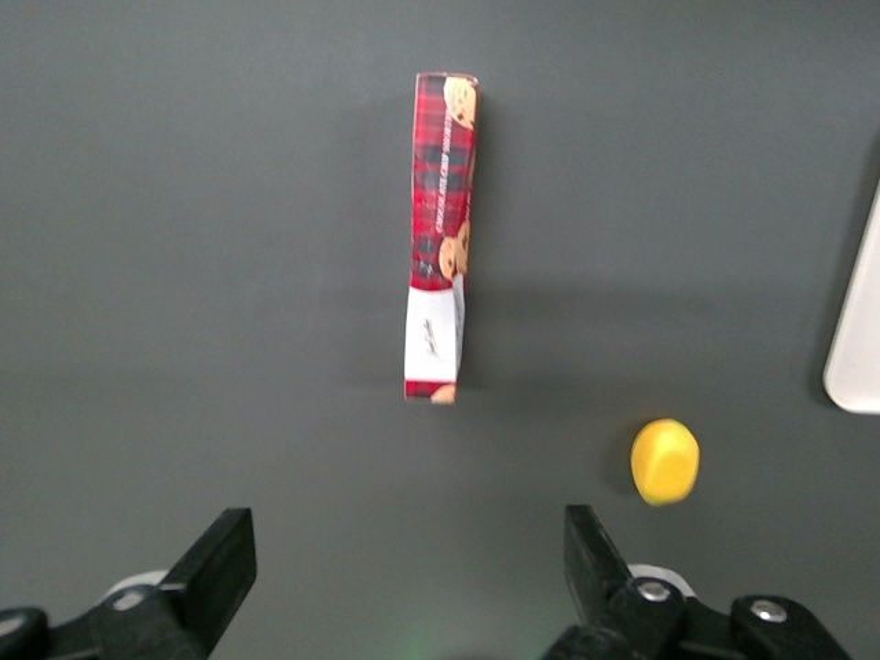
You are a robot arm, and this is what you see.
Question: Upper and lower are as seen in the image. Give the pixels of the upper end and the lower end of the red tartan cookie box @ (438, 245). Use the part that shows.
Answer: (447, 73) and (430, 402)

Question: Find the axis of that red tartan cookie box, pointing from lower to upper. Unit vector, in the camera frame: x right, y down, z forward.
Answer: (0.05, -0.95, -0.31)

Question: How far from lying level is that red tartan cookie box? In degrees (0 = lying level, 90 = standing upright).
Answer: 1 deg

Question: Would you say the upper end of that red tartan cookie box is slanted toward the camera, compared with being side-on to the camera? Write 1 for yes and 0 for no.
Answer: 1

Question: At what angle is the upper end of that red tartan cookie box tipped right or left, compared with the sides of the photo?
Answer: right by 3 deg

